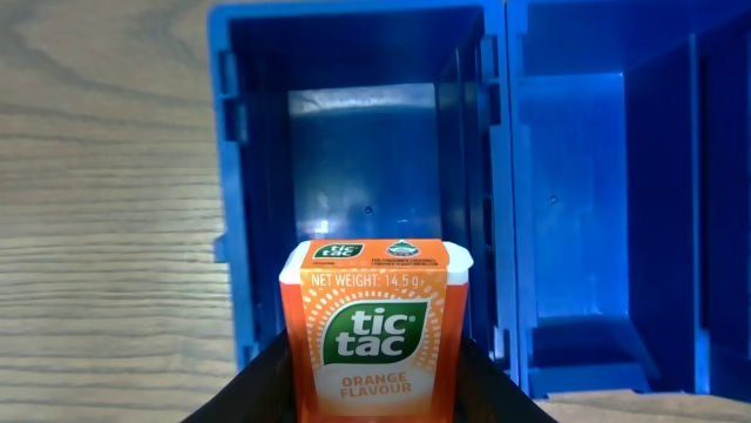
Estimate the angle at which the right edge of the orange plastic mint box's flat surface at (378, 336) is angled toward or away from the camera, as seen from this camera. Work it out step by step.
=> Normal (right, down, forward): (-0.02, 0.25, -0.97)
Result: 1° toward.
